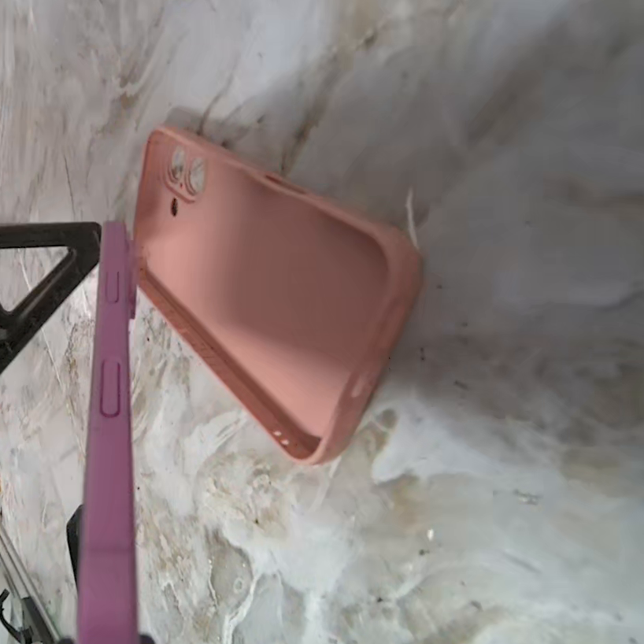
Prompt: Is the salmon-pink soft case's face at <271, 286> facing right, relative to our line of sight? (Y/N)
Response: N

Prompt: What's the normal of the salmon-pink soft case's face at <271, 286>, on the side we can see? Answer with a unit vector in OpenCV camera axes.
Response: (-0.71, 0.03, -0.71)

